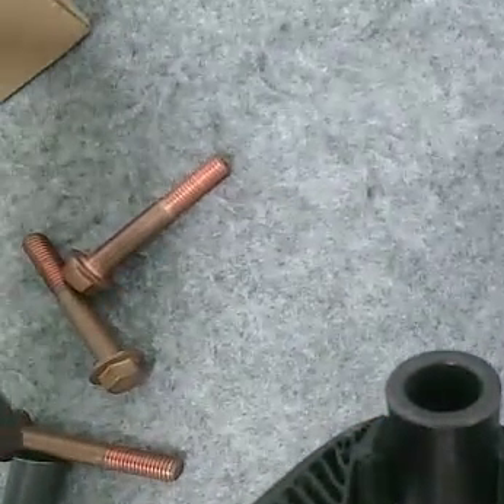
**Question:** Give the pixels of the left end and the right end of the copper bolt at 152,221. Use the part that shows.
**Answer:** 72,286 and 226,161

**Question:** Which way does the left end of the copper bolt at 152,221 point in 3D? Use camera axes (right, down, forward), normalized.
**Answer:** [-0.75, 0.66, 0.06]

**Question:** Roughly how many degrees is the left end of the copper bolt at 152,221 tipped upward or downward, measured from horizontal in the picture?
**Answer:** down by 39°

